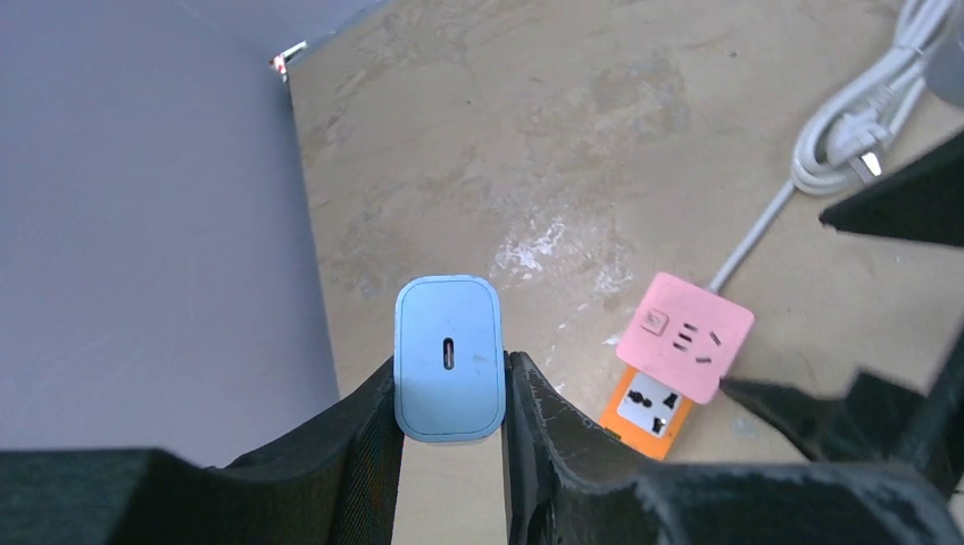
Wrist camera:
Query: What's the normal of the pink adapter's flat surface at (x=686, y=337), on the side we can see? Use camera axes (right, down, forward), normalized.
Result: x=-0.43, y=-0.19, z=-0.88
